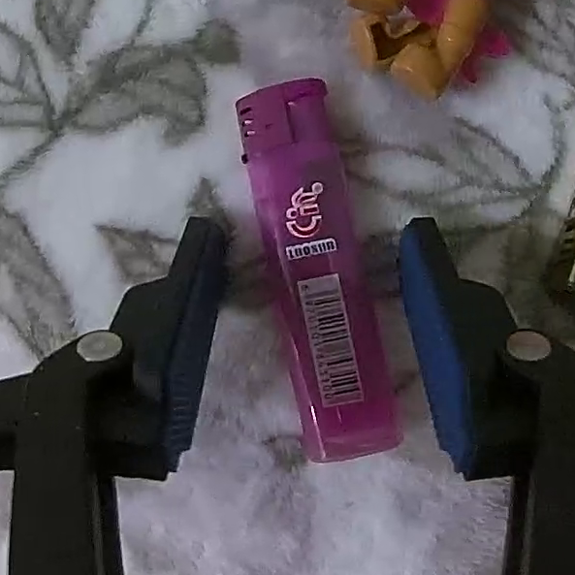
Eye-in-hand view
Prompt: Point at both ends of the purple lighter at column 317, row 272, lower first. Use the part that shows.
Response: column 355, row 459 and column 280, row 82

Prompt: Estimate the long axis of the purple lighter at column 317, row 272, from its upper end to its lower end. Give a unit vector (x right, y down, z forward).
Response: [0.18, 0.98, 0.03]

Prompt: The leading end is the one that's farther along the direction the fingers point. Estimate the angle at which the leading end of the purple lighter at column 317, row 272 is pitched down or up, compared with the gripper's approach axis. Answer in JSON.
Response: {"direction": "up", "degrees": 57}

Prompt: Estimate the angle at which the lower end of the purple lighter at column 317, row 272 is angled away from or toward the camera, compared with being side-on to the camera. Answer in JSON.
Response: {"direction": "away", "degrees": 1}

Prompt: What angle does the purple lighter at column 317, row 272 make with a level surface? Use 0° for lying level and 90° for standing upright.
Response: 3°

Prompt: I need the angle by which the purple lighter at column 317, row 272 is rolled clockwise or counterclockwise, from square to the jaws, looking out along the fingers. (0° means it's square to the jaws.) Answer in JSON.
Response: {"direction": "counterclockwise", "degrees": 13}

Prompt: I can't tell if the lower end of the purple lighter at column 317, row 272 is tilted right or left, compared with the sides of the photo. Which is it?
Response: right

